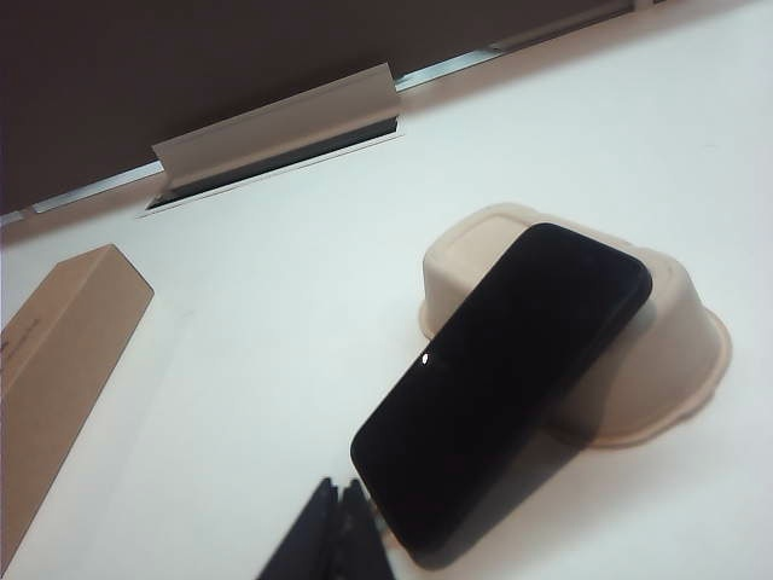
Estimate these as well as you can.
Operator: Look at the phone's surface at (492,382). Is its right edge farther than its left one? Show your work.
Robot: Normal (right, down, forward): x=-0.60, y=-0.50, z=-0.63
Result: no
